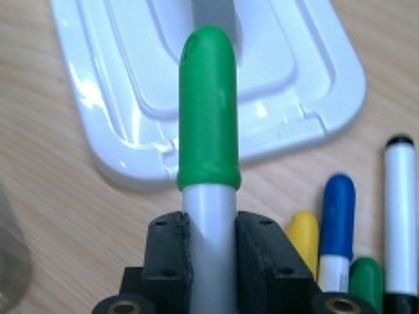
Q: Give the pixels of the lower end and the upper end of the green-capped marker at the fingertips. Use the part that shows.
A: (x=210, y=189) and (x=207, y=26)
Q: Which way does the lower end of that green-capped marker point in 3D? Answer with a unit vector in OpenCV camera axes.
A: x=0.02, y=0.94, z=-0.33
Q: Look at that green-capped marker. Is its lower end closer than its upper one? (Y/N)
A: Y
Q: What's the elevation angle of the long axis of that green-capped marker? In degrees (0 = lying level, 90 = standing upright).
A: 7 deg.
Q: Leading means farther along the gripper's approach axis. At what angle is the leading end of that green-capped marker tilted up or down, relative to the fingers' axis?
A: Up by 61 deg.
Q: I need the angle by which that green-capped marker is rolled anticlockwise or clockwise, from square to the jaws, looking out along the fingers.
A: 0 deg.
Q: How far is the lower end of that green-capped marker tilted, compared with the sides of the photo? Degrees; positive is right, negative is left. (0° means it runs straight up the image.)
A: 1
